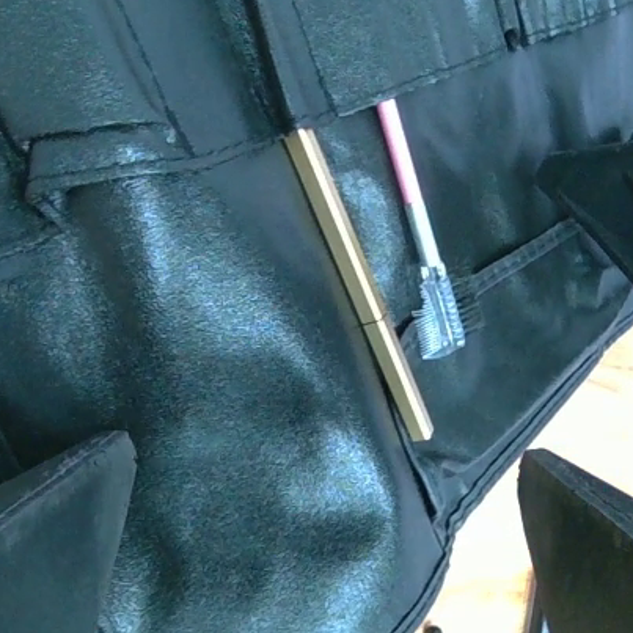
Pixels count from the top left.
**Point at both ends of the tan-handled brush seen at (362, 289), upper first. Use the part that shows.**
(297, 131) and (424, 440)

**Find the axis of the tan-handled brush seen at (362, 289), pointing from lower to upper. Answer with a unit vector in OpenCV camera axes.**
(-0.39, -0.88, -0.28)

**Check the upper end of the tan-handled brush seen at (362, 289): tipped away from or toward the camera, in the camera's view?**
Toward the camera

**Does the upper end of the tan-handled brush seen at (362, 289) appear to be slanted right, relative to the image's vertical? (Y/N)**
N

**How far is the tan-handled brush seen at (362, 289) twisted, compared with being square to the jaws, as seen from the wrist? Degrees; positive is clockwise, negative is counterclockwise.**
-26

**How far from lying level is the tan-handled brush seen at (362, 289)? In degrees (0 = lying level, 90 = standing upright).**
2°

